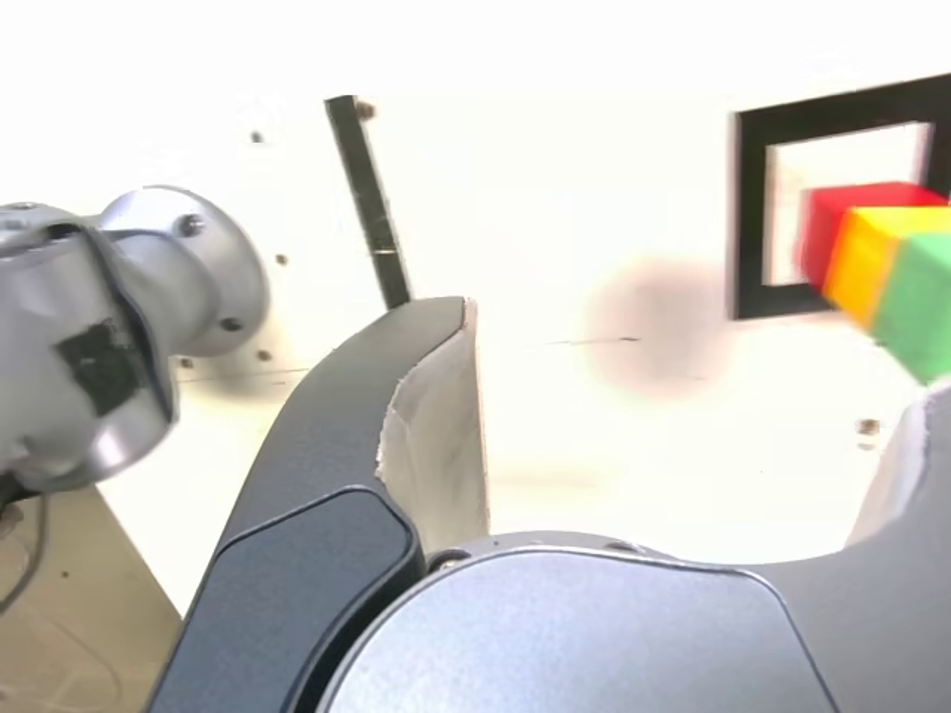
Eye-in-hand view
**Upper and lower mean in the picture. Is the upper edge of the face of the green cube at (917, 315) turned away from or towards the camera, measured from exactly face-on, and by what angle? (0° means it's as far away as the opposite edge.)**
4° towards the camera

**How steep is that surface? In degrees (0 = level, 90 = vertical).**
86°

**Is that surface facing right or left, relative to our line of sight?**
left

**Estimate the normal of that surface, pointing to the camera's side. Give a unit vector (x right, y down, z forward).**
(-0.99, 0.05, 0.12)

